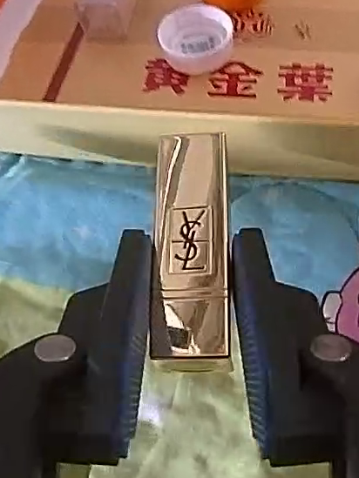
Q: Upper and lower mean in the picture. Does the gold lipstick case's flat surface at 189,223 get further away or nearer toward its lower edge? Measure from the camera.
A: Nearer.
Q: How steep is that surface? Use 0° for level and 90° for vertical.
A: 2°.
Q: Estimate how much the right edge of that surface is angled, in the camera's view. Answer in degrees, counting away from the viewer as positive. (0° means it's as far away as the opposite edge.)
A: -7
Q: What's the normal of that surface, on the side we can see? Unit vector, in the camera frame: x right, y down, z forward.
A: x=-0.12, y=-0.41, z=-0.90
